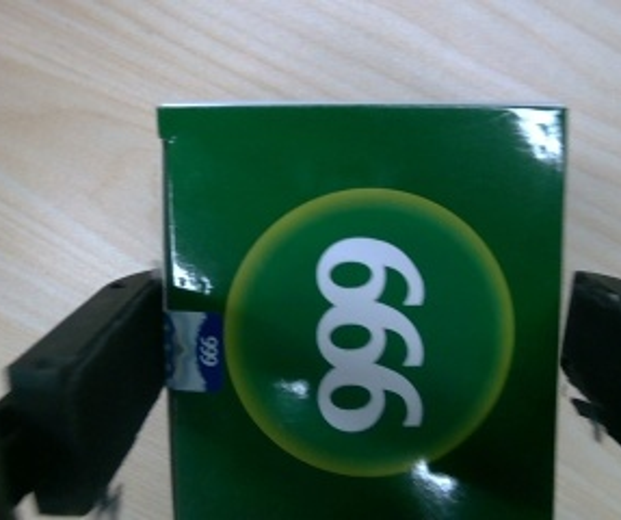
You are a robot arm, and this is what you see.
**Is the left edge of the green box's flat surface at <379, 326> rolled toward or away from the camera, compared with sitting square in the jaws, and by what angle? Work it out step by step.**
Normal (right, down, forward): (-0.05, 0.08, -1.00)
Line between the fingertips: (1.00, 0.01, -0.02)
Result: Away by 1°

